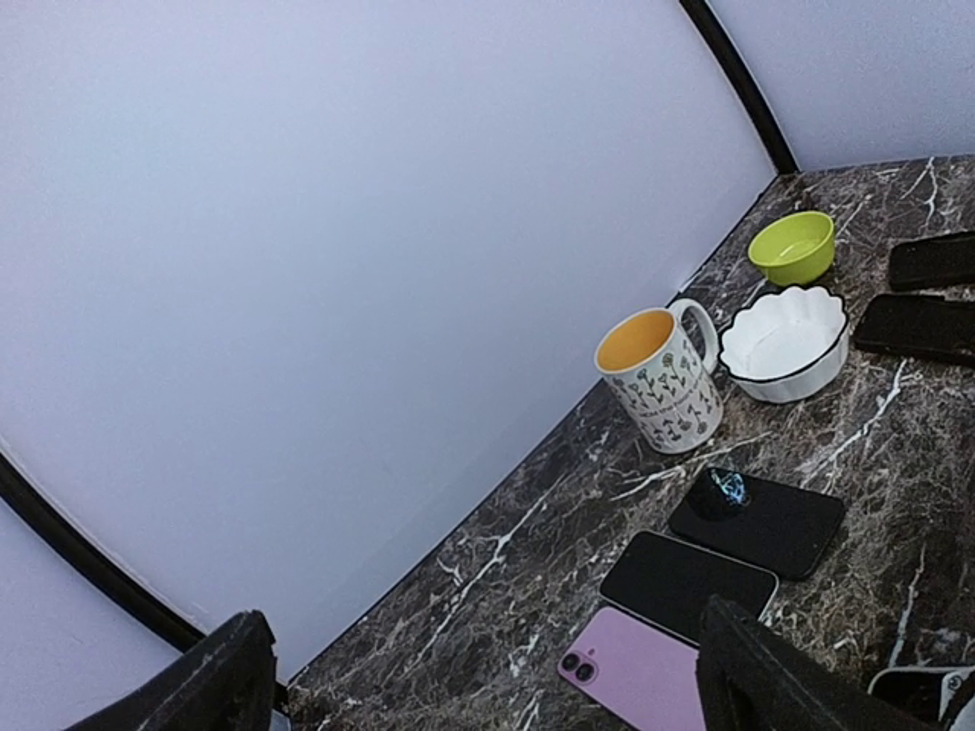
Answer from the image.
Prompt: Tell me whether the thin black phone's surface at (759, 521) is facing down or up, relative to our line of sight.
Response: up

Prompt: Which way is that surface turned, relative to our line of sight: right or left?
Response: left

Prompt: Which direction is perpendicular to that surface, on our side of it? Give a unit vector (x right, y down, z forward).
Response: x=-0.61, y=-0.72, z=-0.35

